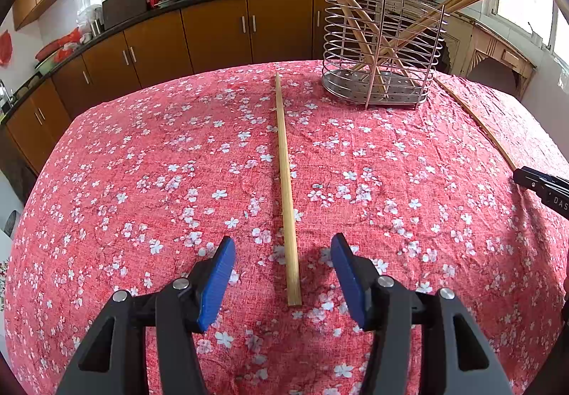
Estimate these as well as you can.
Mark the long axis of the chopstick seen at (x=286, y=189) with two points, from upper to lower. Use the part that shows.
(x=276, y=72) and (x=295, y=305)

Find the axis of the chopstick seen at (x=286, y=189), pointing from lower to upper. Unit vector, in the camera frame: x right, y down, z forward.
[-0.06, -0.82, 0.57]

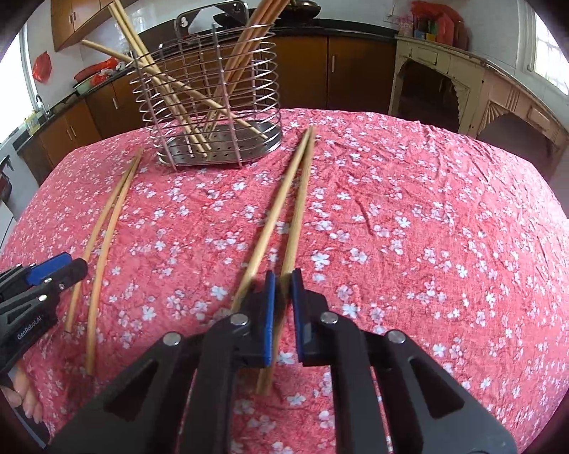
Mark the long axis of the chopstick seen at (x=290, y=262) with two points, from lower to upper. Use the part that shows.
(x=264, y=395) and (x=312, y=127)

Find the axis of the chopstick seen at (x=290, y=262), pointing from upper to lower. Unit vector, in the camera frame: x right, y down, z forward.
[-0.17, 0.78, -0.60]

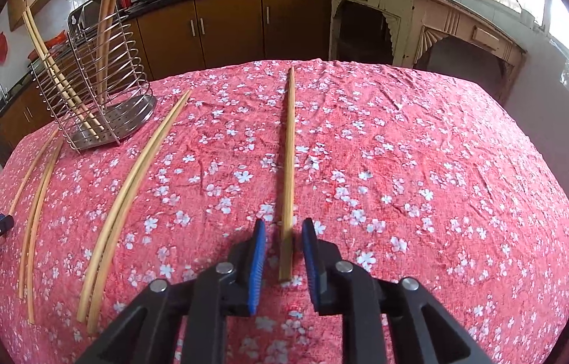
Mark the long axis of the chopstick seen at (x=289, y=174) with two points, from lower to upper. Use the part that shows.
(x=285, y=281) and (x=292, y=67)

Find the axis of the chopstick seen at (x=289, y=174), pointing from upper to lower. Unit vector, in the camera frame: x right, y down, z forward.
[-0.04, 0.79, -0.61]

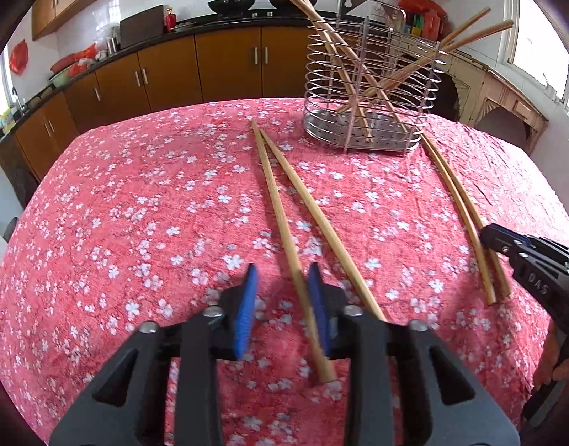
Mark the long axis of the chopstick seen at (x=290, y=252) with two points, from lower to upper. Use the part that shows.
(x=327, y=382) and (x=254, y=120)

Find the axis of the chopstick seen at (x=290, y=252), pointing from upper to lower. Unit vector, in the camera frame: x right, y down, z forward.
[0.23, 0.80, -0.56]

